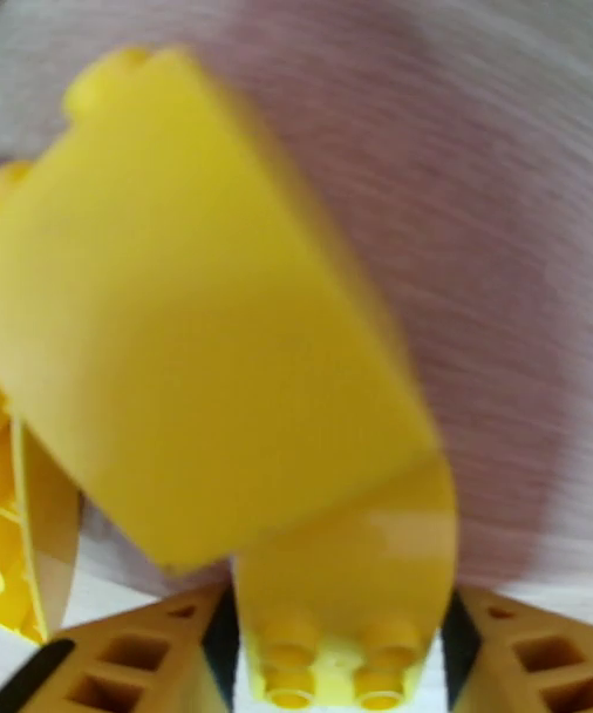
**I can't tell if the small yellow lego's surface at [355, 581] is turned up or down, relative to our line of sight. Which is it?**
down

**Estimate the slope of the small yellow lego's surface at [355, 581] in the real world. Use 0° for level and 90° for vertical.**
7°

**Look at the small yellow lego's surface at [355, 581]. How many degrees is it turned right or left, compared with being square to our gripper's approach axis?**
right by 1°

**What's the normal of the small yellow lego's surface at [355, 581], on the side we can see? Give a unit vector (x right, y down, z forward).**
(-0.05, 0.25, -0.97)

